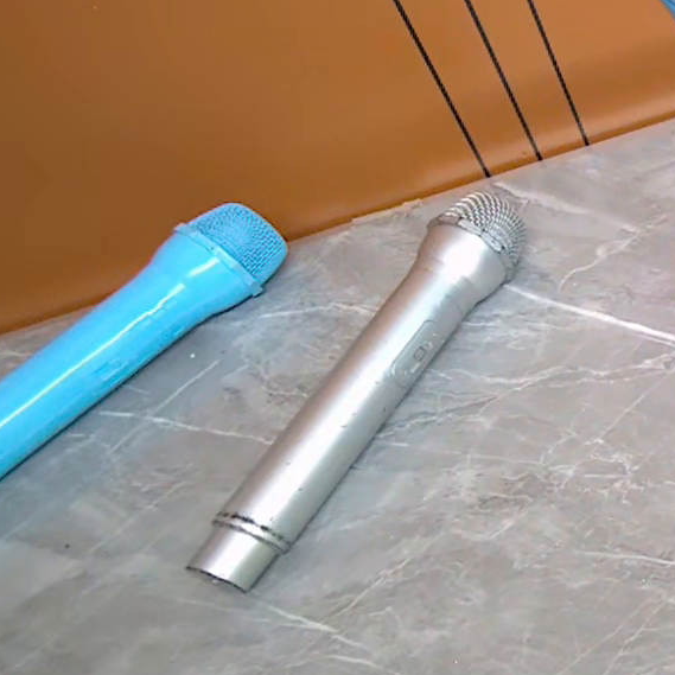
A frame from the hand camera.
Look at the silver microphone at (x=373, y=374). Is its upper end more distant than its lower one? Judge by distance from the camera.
Yes.
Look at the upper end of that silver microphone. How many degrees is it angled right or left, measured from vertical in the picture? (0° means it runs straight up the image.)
37 deg right.
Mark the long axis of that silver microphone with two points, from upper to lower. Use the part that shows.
(x=505, y=199) and (x=218, y=580)
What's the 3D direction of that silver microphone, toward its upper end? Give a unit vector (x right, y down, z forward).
[0.54, -0.78, 0.32]
